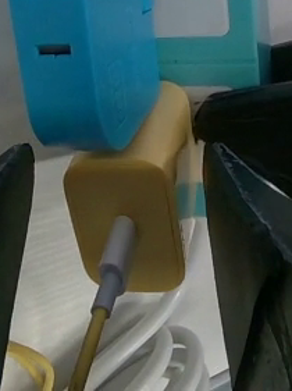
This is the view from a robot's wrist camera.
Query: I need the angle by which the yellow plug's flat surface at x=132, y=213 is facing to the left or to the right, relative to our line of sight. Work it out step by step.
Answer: Normal (right, down, forward): [-0.12, 0.52, -0.85]
Result: 10° to the left
